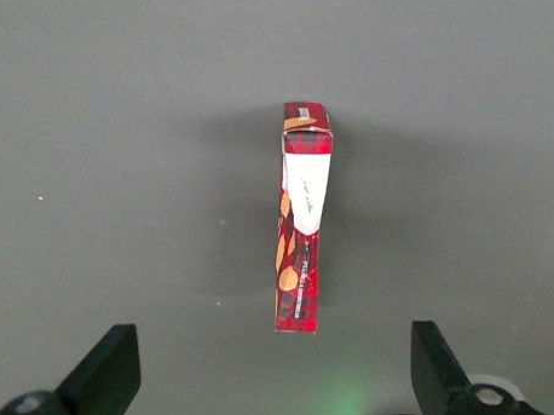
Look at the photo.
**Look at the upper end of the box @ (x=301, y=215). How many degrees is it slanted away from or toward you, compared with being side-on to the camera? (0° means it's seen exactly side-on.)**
29 deg toward

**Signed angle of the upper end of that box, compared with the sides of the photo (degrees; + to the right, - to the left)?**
5

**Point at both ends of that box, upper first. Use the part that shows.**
(x=311, y=102) and (x=290, y=331)

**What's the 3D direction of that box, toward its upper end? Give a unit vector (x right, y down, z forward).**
[0.06, -0.89, -0.45]

